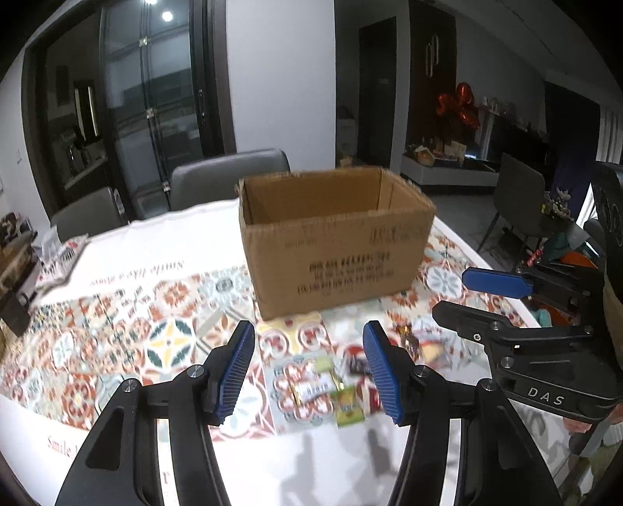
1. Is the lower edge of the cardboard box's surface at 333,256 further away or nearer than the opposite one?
Further away.
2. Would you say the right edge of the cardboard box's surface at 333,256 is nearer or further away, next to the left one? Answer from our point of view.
Further away.
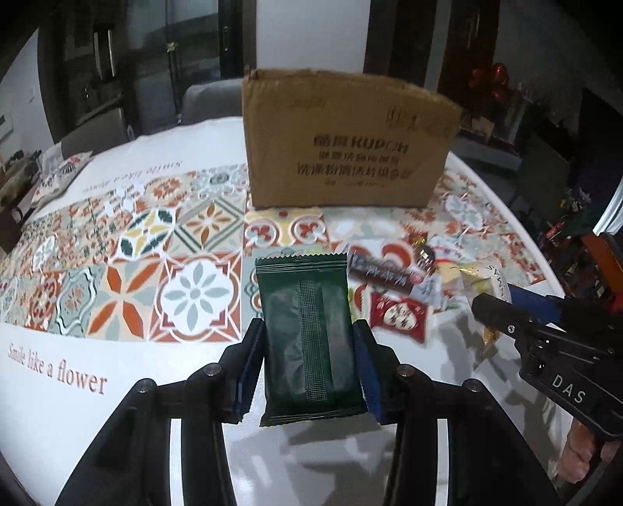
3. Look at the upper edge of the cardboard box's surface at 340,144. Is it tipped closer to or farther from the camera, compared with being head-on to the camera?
Closer.
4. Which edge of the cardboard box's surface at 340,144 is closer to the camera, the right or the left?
Left.
